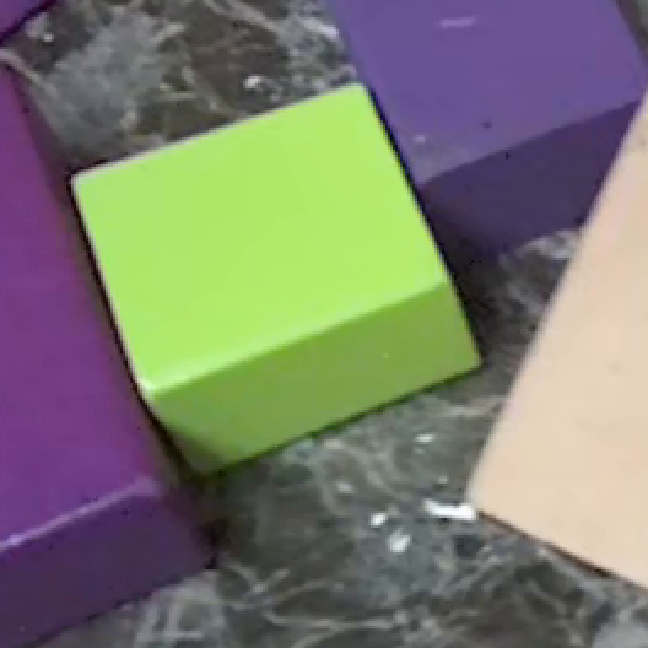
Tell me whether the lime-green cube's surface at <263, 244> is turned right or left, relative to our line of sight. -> left
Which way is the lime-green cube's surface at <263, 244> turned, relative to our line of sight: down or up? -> up
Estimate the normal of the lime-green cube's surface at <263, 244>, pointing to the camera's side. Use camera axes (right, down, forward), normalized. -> [-0.30, -0.57, -0.76]
